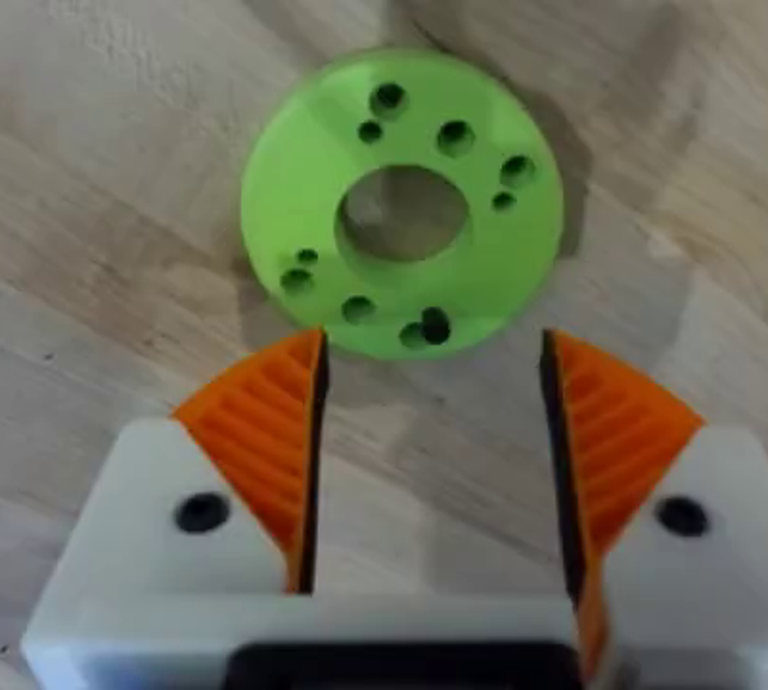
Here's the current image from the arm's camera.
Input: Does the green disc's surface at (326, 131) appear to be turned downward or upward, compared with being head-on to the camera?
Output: down
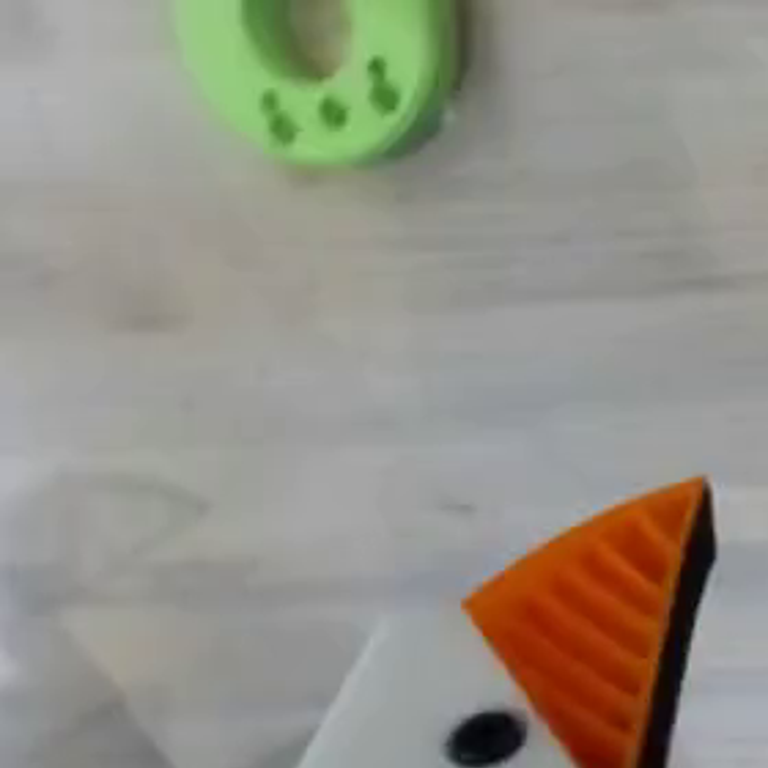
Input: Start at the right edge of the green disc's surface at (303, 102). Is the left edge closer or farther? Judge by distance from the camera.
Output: farther
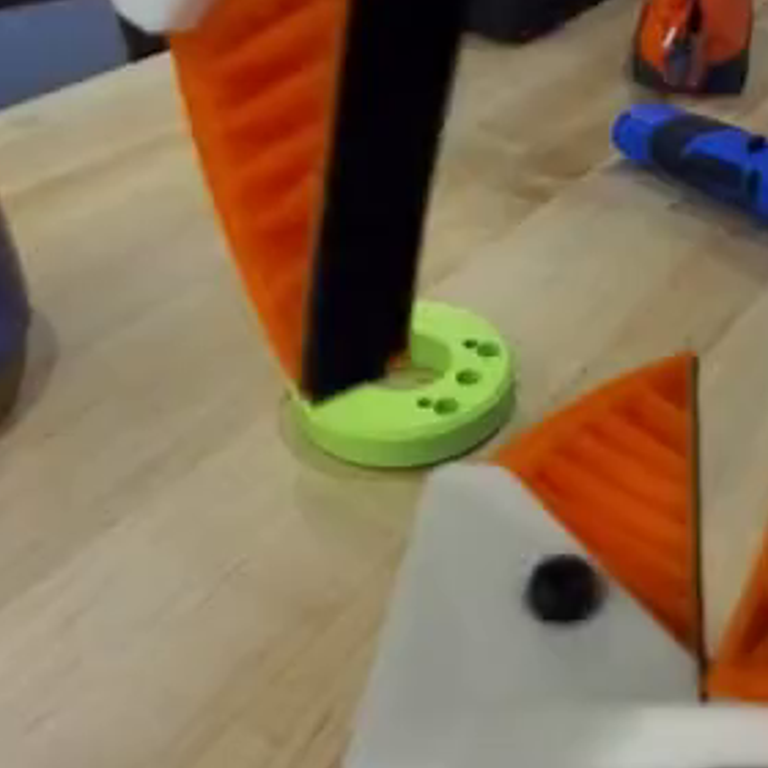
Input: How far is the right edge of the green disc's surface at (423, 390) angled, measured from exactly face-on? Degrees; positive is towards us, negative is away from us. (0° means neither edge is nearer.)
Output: 7
